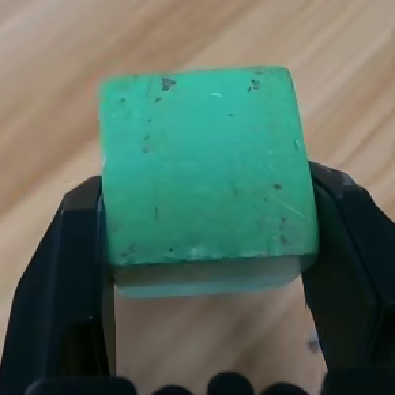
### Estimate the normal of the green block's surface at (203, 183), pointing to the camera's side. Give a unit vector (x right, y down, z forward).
x=0.05, y=-0.33, z=-0.94

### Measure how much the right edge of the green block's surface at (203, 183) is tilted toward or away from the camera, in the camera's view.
away by 4 degrees

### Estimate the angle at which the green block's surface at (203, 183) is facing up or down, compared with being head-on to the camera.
up by 21 degrees

